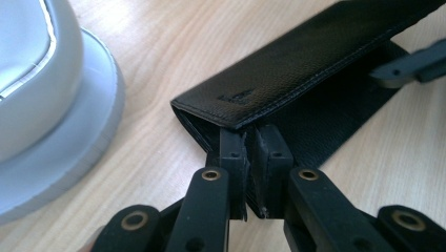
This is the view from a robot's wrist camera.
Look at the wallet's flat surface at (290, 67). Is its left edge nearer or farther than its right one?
Farther.
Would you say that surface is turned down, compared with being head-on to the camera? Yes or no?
No.
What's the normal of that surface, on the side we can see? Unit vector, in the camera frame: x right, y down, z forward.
x=-0.35, y=-0.76, z=-0.55
